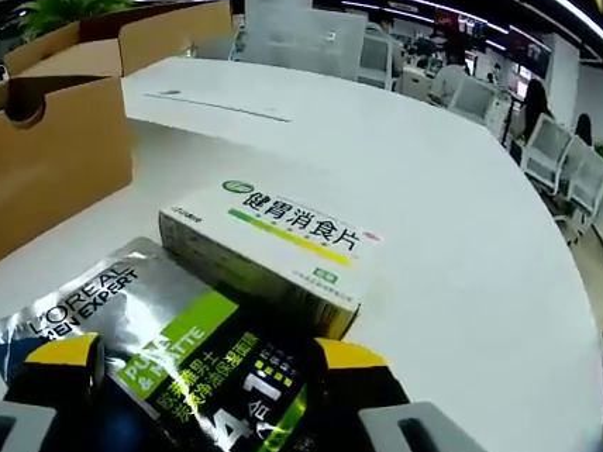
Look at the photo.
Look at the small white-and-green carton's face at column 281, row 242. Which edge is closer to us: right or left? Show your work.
Normal (right, down, forward): (0.19, -0.79, -0.58)
Result: left
